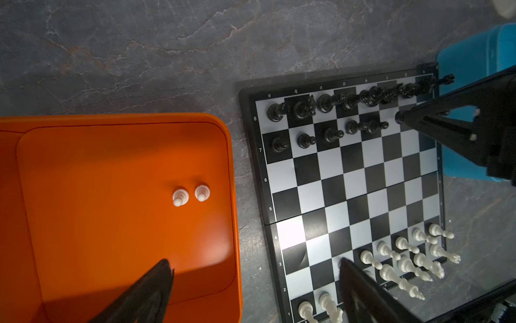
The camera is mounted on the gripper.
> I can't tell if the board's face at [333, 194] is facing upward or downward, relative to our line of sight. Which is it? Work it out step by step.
Normal (right, down, forward): [0.25, 0.07, -0.97]
Result: Down
